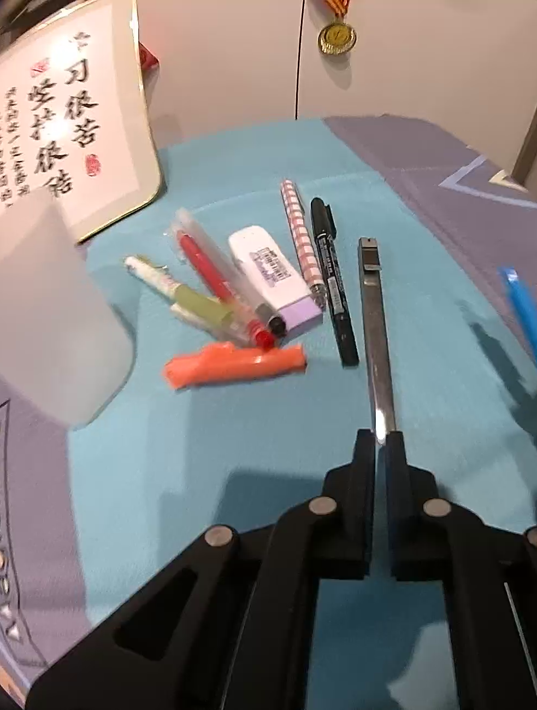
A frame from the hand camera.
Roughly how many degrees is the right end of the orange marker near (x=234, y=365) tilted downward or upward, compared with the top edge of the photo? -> 4° up
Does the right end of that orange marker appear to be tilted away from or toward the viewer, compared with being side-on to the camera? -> toward
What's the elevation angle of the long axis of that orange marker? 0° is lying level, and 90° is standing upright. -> 2°
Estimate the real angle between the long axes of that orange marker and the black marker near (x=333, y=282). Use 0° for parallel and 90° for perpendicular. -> 87°
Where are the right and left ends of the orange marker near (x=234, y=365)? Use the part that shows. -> (x=306, y=359) and (x=162, y=370)
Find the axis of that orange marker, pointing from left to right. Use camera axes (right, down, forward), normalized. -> x=0.99, y=-0.07, z=-0.10
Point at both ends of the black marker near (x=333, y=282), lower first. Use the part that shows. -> (x=351, y=367) and (x=317, y=197)
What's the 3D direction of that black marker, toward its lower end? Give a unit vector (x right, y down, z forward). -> x=0.06, y=0.84, z=-0.53
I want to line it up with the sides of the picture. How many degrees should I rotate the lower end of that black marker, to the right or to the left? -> turn it 11° left
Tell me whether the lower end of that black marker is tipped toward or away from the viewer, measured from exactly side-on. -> toward
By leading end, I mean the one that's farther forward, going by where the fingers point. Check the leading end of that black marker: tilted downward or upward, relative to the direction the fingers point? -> up
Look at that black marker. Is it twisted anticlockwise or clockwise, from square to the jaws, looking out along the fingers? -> anticlockwise
